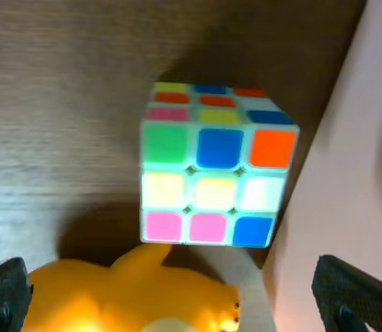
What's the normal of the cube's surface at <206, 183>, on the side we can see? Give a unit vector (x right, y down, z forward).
[0.02, 0.48, -0.88]
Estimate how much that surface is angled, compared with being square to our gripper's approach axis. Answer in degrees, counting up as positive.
-3
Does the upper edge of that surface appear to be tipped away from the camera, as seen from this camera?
No
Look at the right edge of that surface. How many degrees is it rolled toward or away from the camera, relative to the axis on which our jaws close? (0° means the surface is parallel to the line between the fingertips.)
Toward the camera by 1 degree
